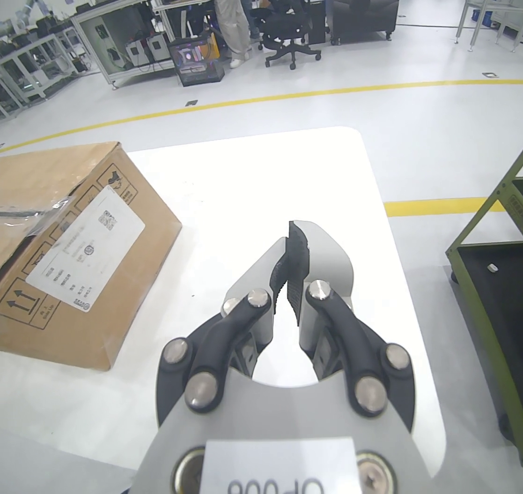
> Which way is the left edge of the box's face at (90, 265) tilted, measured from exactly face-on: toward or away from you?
toward
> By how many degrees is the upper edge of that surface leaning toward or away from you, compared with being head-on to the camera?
8° toward
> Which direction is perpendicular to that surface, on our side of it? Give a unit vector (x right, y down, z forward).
[0.94, 0.07, -0.33]
